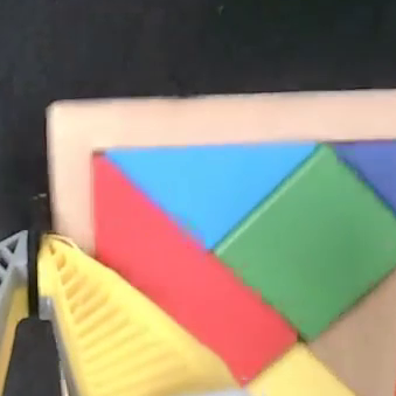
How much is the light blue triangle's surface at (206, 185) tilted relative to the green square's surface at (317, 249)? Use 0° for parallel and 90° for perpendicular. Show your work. Normal (right, down, forward): x=0.23, y=0.28, z=-0.93
Other normal: x=0.26, y=0.31, z=-0.91
Result: 2 degrees
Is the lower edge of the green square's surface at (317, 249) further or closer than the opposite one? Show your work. Normal (right, down, forward): x=0.26, y=0.31, z=-0.91
Result: further
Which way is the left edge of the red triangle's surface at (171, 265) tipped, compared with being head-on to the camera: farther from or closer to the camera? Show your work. Normal (right, down, forward): x=0.24, y=0.26, z=-0.94
Result: closer to the camera
